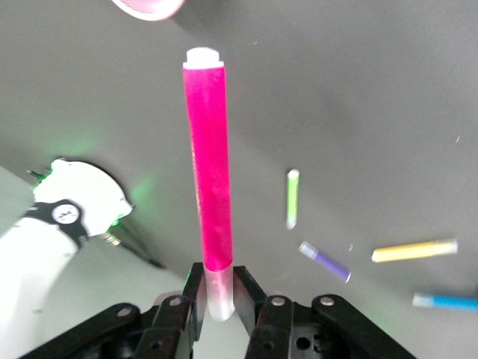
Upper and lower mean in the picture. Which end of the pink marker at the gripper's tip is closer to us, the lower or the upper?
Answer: the upper end
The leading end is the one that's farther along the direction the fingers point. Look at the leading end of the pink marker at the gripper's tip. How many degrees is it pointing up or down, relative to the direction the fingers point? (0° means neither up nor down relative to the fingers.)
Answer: 68° down
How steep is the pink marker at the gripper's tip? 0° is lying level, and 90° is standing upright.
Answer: 17°
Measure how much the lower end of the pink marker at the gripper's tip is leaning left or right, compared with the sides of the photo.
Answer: 4° right
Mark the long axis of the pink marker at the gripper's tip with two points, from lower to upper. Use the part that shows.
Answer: (222,320) and (202,48)
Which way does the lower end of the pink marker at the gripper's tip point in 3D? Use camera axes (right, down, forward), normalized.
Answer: x=0.02, y=0.90, z=0.44
